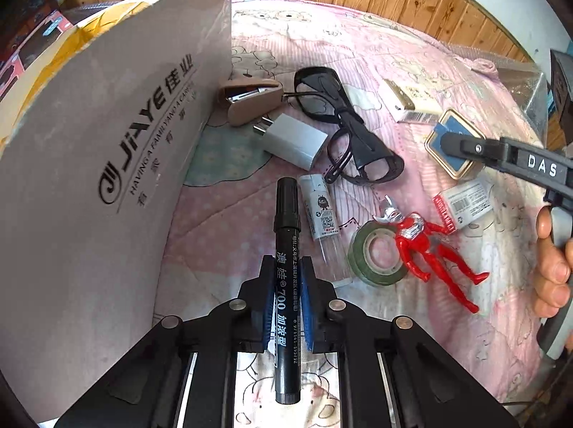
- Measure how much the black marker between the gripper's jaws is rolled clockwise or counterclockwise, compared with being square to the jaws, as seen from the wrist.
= Counterclockwise by 1°
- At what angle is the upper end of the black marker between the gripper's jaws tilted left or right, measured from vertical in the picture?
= 0°
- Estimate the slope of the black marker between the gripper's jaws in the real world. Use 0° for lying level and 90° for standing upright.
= 2°
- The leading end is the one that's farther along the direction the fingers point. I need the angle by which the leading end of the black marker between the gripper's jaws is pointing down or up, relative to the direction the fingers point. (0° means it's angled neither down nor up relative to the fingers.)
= Up by 49°
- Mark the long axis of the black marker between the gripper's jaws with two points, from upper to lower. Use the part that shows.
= <286, 177> and <288, 404>
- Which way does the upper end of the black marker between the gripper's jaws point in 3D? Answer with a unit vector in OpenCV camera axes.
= (-0.01, -0.92, 0.40)
